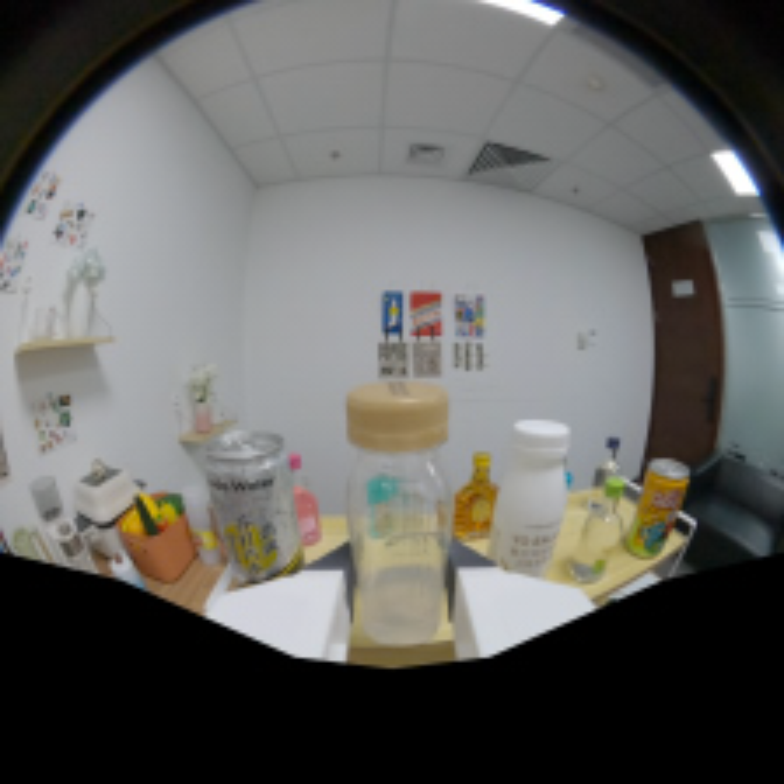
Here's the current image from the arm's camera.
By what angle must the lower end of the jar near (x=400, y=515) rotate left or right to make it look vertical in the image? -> turn it left by 2 degrees
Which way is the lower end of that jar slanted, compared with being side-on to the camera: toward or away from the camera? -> away
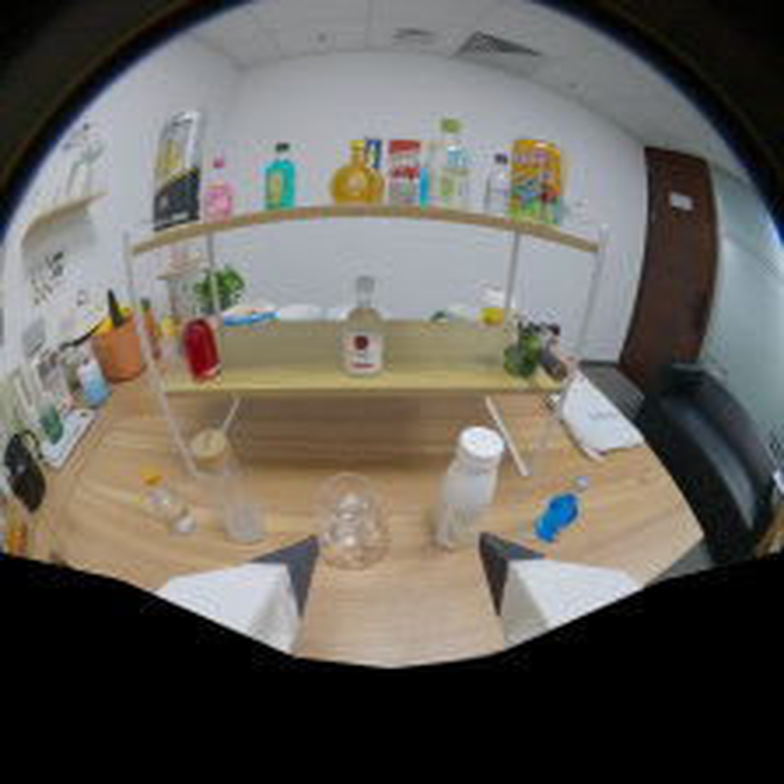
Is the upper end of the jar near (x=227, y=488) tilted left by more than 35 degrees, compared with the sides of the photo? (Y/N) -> N
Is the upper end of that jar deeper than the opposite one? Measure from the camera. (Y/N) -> N
